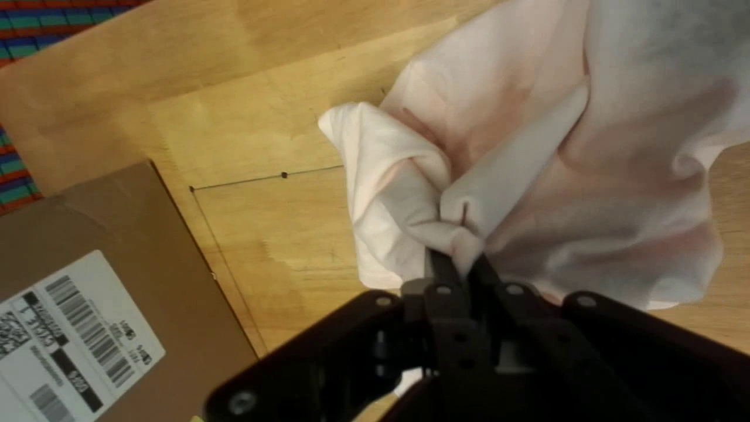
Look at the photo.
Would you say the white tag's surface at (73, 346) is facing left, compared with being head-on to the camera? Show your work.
Normal (right, down, forward): x=0.86, y=-0.24, z=-0.45
Result: No.
